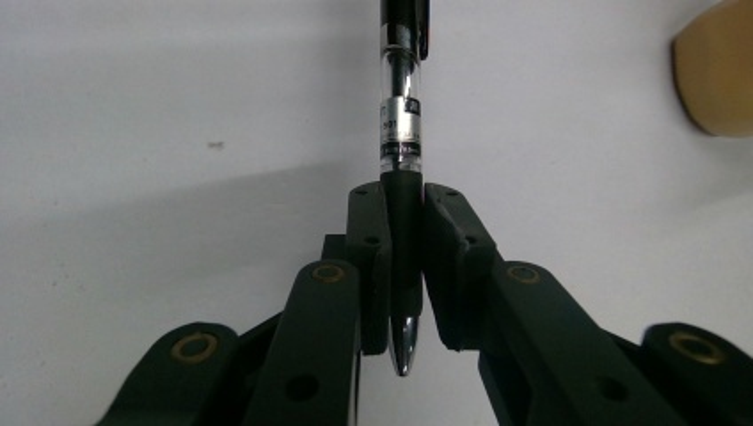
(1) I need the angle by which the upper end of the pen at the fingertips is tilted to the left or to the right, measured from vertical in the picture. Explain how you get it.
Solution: Ends: upper 400,0; lower 406,375
Result: Left by 1 degree
